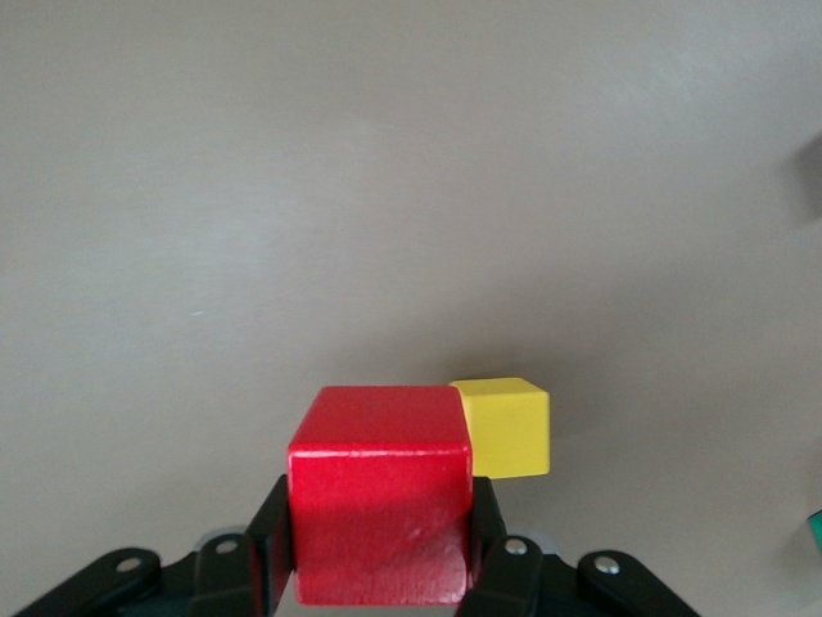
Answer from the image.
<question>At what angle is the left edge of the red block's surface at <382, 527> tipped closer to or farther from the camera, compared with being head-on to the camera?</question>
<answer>farther by 4 degrees</answer>
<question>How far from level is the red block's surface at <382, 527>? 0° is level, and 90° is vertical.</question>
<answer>7 degrees</answer>
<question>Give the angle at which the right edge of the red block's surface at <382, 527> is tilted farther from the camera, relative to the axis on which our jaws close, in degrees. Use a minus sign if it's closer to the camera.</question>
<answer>0</answer>
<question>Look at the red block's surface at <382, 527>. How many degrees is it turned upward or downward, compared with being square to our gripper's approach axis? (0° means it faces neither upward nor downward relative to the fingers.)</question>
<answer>down by 3 degrees</answer>
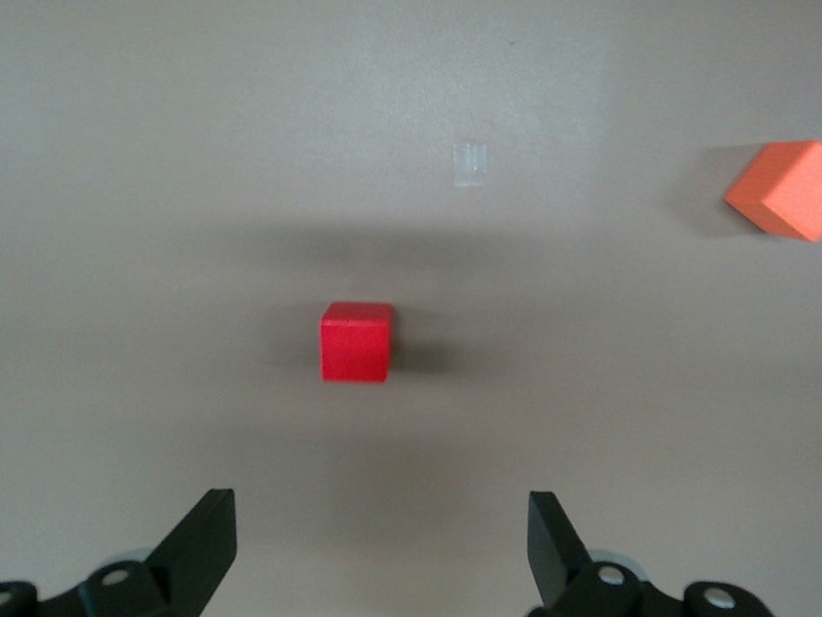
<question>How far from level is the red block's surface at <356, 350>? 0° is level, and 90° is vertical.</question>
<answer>2 degrees</answer>
